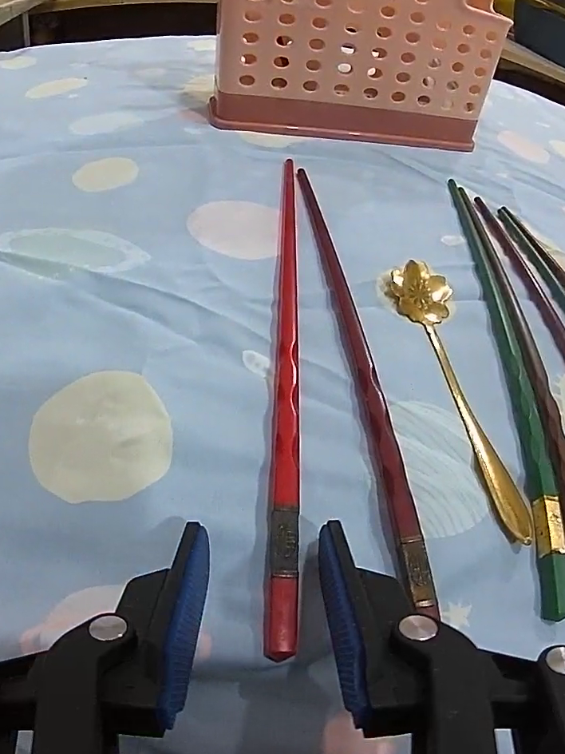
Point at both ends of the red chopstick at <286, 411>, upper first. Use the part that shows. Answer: <288, 160> and <279, 661>
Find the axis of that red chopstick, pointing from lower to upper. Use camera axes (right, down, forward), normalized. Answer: [0.02, -0.78, 0.62]
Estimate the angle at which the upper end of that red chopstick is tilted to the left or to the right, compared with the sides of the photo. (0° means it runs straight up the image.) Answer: to the right by 1°
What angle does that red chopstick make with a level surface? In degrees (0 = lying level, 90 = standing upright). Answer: 1°
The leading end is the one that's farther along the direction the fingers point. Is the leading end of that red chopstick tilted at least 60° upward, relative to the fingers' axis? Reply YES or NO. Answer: NO
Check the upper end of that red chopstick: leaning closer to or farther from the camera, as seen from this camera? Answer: farther from the camera
